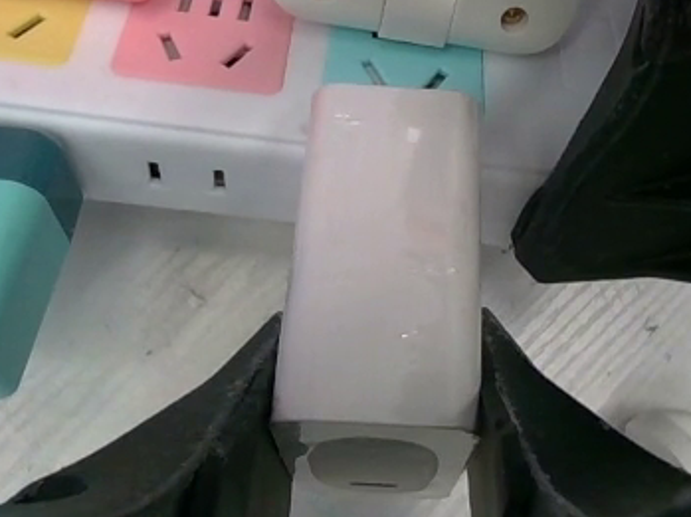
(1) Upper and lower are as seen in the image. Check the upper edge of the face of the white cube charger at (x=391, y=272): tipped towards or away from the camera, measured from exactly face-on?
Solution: Away
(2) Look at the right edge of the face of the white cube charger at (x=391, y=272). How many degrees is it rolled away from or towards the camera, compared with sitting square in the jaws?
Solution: Away by 2°
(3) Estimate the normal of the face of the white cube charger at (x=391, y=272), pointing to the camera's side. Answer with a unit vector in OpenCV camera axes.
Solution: [-0.04, -0.38, -0.92]
